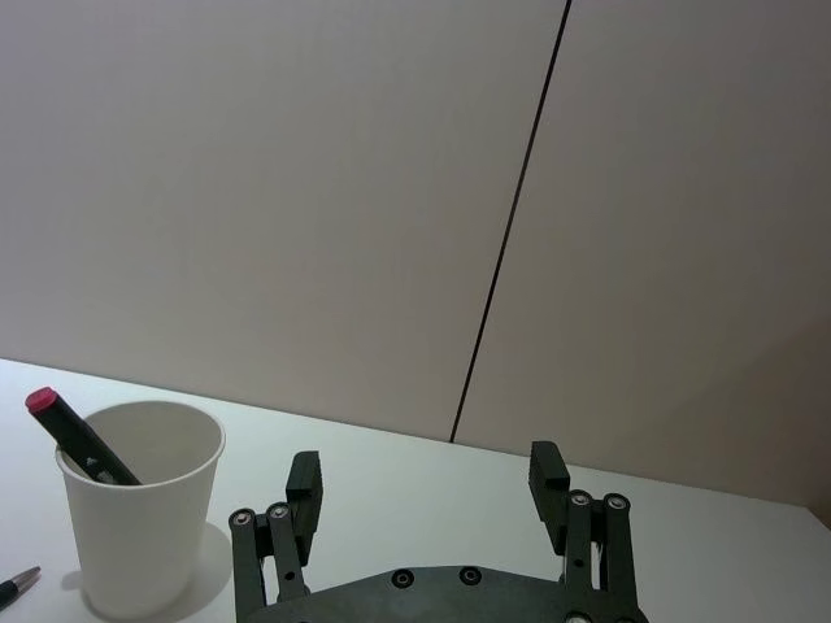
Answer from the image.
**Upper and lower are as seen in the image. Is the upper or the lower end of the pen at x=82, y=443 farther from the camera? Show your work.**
Ends: lower x=129, y=491; upper x=33, y=392
Axis, upper to lower (right, down, forward): x=0.32, y=0.80, z=0.51
Result: Lower

